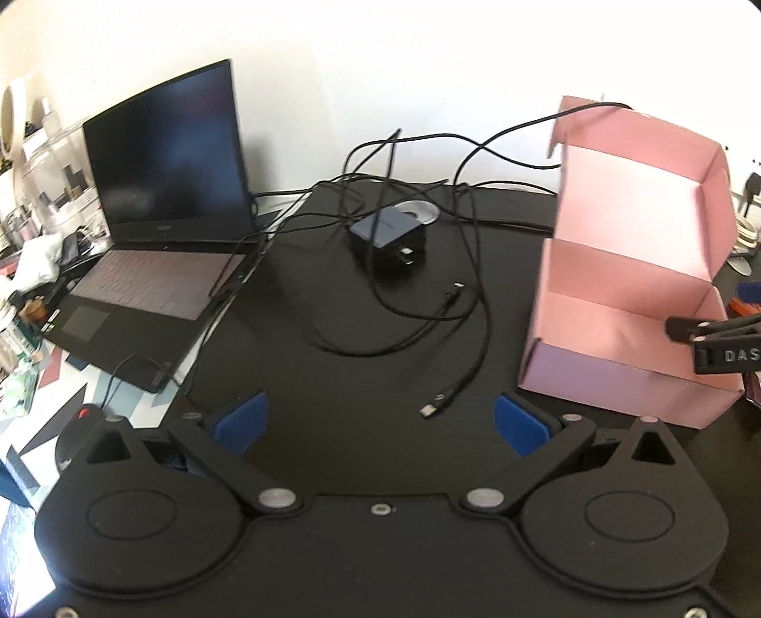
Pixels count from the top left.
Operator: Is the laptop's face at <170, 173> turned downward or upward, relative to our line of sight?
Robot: down
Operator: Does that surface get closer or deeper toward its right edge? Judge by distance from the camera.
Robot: closer
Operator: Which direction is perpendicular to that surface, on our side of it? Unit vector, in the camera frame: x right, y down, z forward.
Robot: (-0.26, 0.56, -0.78)
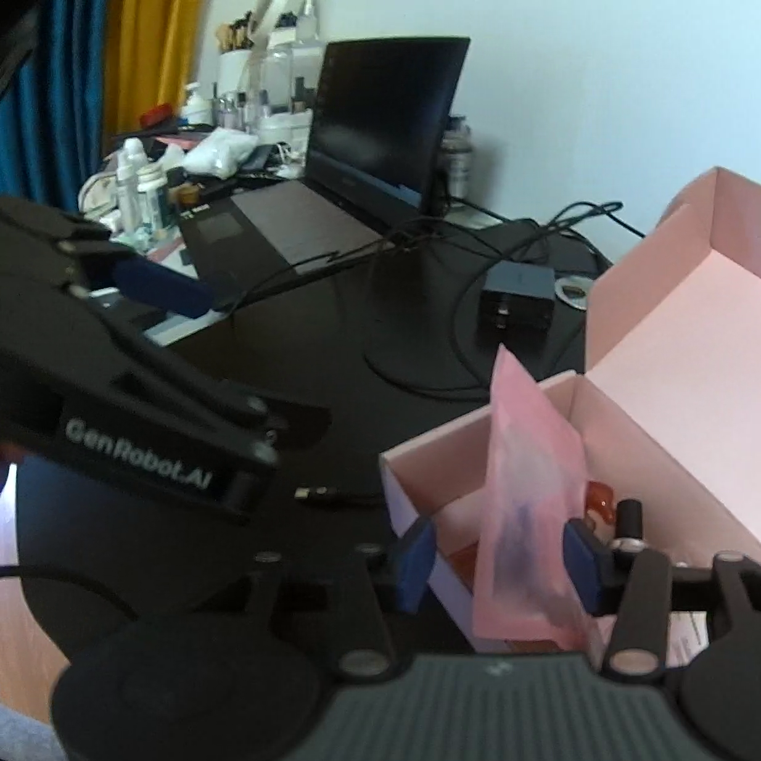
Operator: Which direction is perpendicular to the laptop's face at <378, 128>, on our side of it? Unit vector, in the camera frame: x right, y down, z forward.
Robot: (-0.85, 0.23, -0.48)
